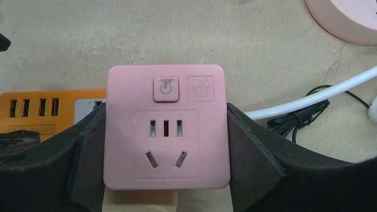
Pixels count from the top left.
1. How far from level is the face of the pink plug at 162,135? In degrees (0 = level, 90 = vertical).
4 deg
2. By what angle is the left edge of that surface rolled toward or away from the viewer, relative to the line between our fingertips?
1 deg away
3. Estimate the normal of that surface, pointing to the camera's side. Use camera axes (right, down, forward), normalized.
(0.05, -0.08, -1.00)
